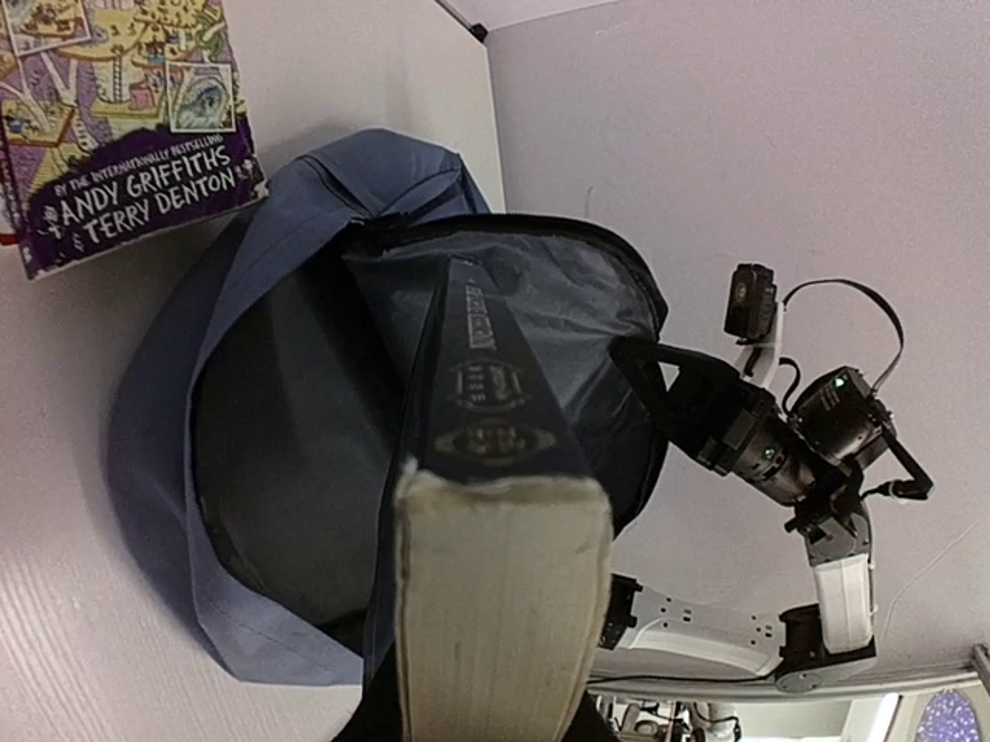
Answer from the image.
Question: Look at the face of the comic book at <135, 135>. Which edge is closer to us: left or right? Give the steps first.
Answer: Normal (right, down, forward): x=0.90, y=-0.03, z=-0.44
Result: Left.

